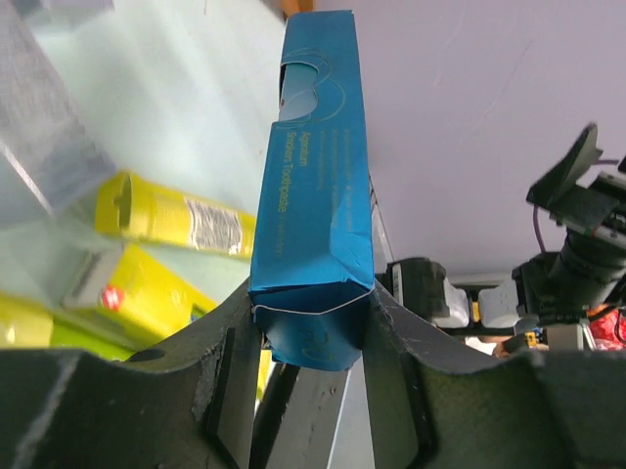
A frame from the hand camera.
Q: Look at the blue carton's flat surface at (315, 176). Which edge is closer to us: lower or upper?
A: lower
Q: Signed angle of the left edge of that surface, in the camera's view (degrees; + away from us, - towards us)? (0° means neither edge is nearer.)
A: 4
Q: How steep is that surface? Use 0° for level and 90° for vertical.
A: 69 degrees
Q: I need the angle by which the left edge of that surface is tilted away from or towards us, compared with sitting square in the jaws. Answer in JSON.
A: {"direction": "away", "degrees": 2}
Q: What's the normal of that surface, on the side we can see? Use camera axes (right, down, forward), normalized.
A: x=-0.05, y=-0.58, z=-0.81
